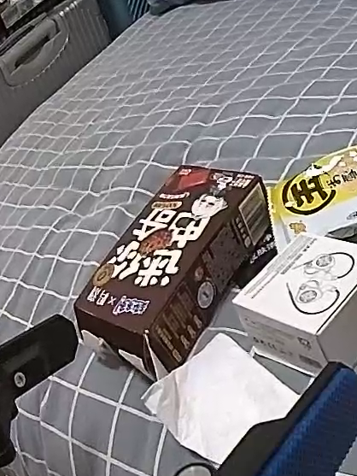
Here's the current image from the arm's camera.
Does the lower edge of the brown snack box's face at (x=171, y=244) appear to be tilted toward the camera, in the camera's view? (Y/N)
Y

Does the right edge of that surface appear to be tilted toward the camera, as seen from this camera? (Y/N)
Y

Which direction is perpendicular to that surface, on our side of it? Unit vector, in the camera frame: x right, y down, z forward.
x=-0.42, y=-0.72, z=-0.55

